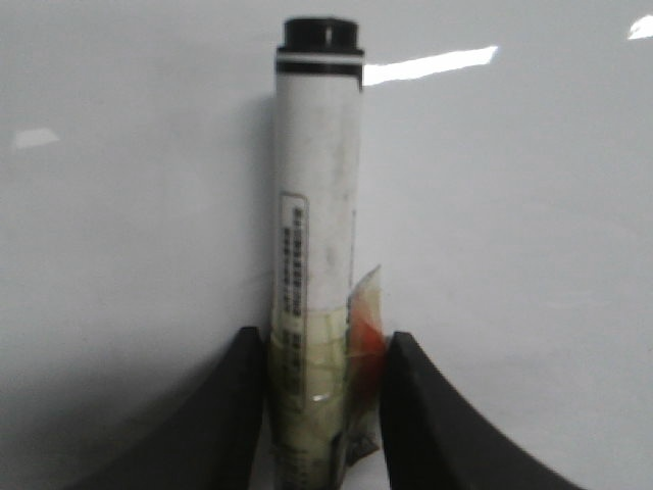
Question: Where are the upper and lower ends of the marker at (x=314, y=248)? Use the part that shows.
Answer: (x=326, y=18) and (x=300, y=489)

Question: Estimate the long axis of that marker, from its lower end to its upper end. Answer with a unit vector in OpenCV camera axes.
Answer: (0.06, -0.93, -0.35)

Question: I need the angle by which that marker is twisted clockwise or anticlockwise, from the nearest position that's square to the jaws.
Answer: Clockwise by 1°

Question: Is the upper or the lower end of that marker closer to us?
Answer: The upper end

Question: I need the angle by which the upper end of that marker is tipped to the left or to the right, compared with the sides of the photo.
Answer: To the right by 3°

